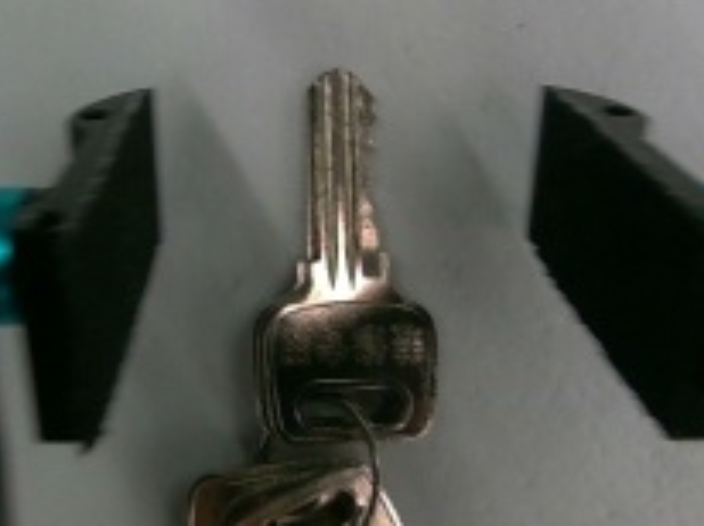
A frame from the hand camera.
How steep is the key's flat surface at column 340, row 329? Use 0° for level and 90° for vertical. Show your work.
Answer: Normal (right, down, forward): [0.08, 0.08, -0.99]
Up: [0.08, 0.10, -0.99]
Result: 2 degrees
